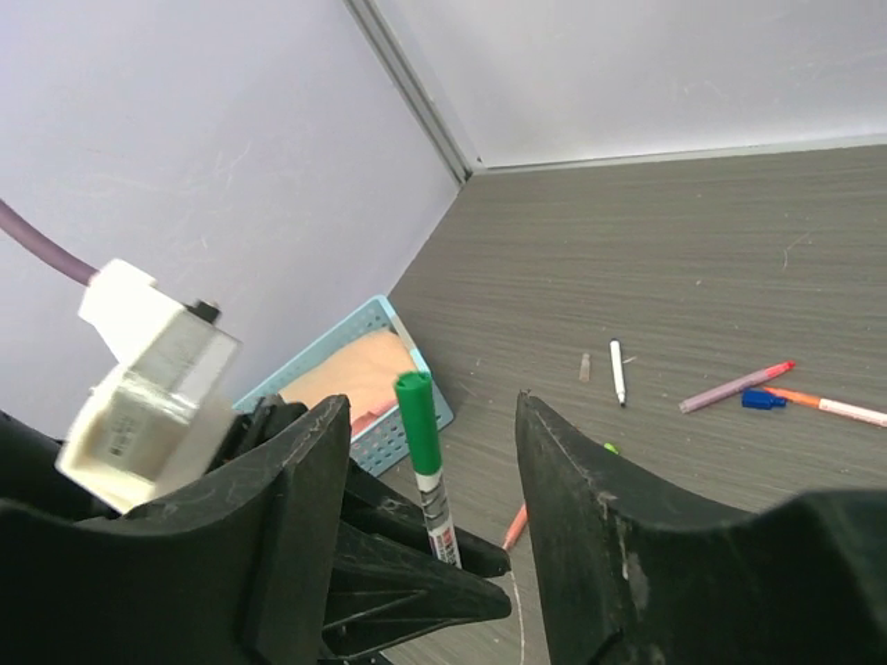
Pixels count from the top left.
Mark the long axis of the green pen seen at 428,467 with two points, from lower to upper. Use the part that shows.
448,570 and 410,372

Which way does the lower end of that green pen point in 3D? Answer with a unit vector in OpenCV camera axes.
[0.11, 0.82, 0.56]

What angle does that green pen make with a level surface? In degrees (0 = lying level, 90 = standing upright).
64 degrees

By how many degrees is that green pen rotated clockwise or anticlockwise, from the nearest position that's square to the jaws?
anticlockwise by 7 degrees

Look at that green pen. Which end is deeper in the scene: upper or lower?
lower

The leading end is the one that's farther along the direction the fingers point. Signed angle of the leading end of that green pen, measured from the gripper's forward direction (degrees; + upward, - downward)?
75

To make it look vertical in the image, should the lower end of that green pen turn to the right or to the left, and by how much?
turn it left by 11 degrees

